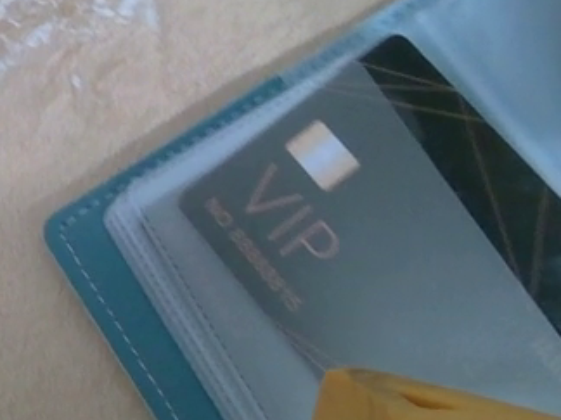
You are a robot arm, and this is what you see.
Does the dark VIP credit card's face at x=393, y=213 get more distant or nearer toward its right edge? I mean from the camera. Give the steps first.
Normal (right, down, forward): [0.30, -0.11, -0.95]
Result: More distant.
